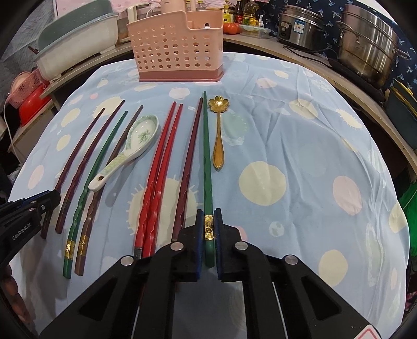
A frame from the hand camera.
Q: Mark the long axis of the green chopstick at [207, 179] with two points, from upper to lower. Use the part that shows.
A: [205, 91] and [210, 267]
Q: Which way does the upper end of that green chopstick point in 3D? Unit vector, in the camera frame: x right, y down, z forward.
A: (-0.03, -0.78, 0.62)
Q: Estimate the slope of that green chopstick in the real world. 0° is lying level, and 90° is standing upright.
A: 3 degrees.
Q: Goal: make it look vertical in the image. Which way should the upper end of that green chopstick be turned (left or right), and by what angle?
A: Turn it 2 degrees right.
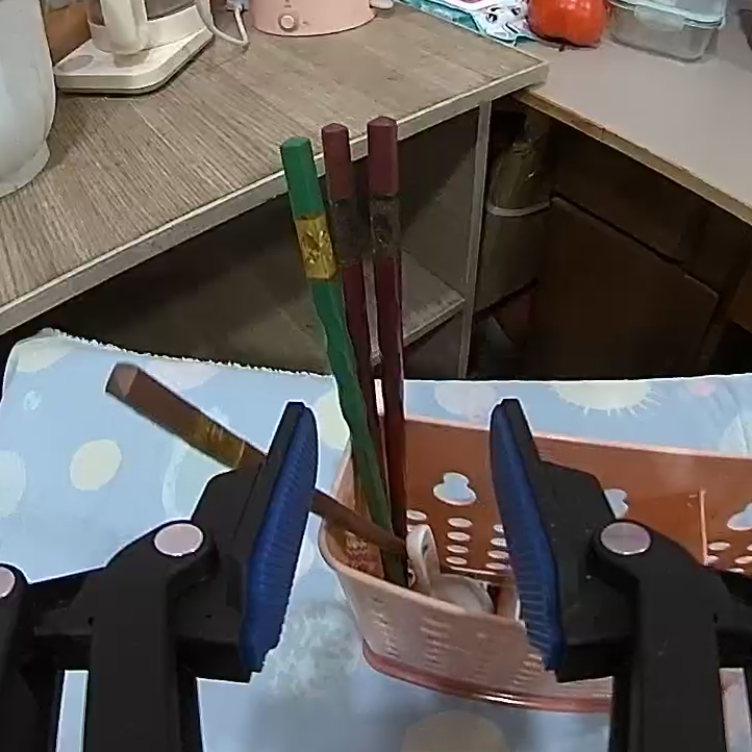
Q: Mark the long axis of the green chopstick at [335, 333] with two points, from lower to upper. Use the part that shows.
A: [383, 528] and [293, 137]
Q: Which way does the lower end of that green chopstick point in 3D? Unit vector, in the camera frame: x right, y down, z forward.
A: (0.17, 0.84, 0.51)
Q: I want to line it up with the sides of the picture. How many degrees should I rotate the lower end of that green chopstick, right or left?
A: Turn it 13 degrees left.
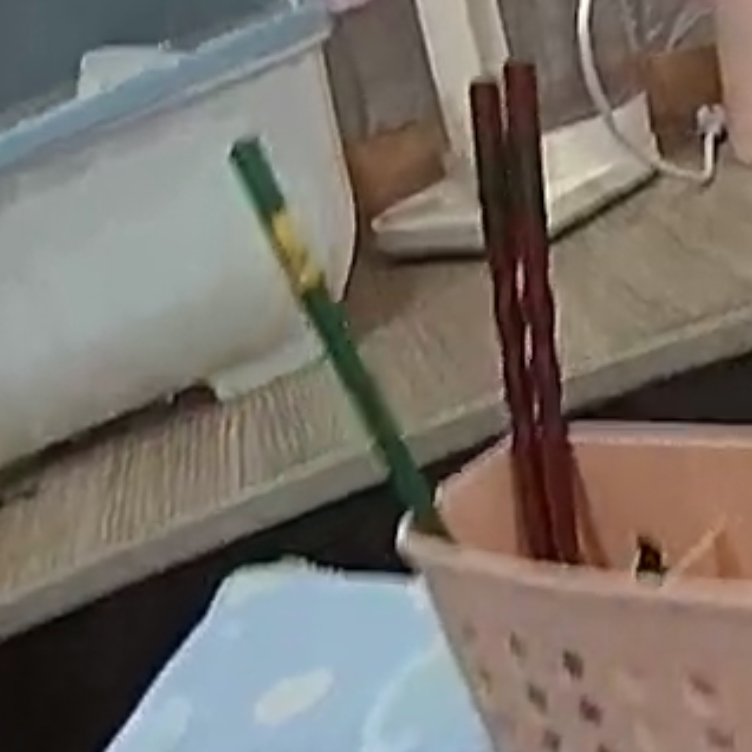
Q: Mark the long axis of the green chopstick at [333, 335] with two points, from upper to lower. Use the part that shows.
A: [238, 140] and [434, 529]
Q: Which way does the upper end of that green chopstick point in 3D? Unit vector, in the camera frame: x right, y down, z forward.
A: (-0.45, -0.86, -0.25)
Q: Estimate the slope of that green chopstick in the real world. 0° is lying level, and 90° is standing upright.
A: 84 degrees.
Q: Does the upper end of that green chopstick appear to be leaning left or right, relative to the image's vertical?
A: Left.
